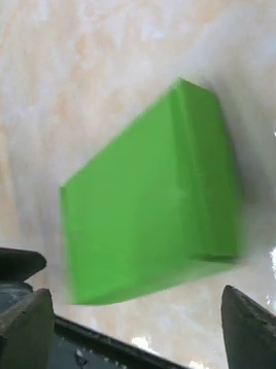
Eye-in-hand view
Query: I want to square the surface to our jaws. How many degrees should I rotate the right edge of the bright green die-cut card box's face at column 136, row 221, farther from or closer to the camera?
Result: Turn it 53° farther from the camera
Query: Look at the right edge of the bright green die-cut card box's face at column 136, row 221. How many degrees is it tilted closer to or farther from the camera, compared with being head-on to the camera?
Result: 54° closer
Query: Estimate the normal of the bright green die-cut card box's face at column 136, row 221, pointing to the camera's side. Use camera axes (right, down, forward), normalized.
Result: (-0.81, -0.05, -0.58)
